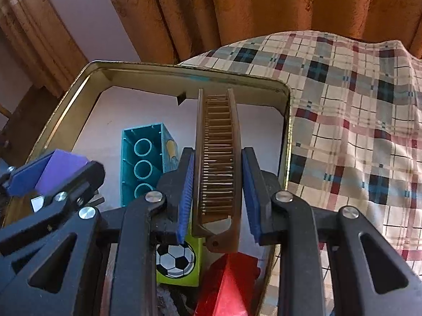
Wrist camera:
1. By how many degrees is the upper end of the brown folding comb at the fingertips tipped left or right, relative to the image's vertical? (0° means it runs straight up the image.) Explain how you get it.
Ends: upper (x=218, y=88); lower (x=215, y=252)
Result: Right by 1 deg.
